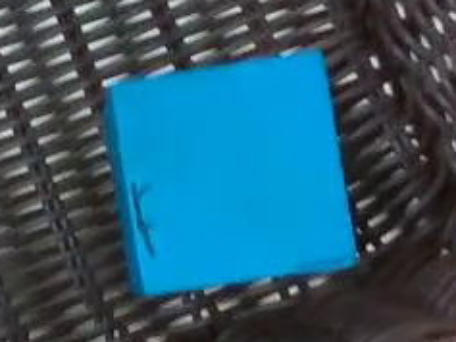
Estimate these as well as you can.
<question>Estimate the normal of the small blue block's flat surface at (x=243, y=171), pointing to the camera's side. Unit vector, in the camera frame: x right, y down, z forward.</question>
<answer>x=0.06, y=-0.25, z=-0.97</answer>
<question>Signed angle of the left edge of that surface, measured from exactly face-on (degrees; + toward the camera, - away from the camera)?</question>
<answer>4</answer>
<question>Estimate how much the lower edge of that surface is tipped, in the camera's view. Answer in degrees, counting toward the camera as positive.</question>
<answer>14</answer>
